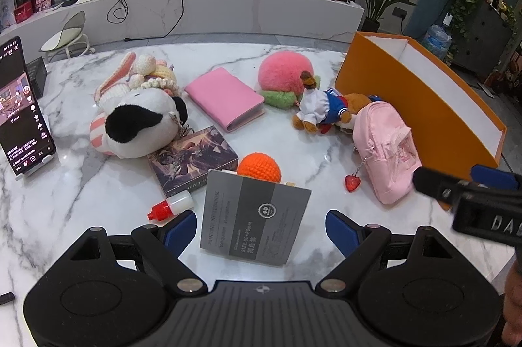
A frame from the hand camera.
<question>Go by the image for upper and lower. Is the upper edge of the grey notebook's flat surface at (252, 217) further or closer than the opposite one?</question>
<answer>Closer.</answer>
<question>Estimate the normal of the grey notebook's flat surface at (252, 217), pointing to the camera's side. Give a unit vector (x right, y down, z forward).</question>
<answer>(-0.04, 0.35, -0.93)</answer>
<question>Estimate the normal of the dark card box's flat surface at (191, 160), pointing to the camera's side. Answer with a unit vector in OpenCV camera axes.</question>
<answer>(0.16, -0.55, -0.82)</answer>
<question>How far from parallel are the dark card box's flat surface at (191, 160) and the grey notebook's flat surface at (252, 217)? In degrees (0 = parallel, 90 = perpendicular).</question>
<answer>55 deg.</answer>
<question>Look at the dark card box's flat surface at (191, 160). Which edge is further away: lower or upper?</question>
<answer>Upper.</answer>
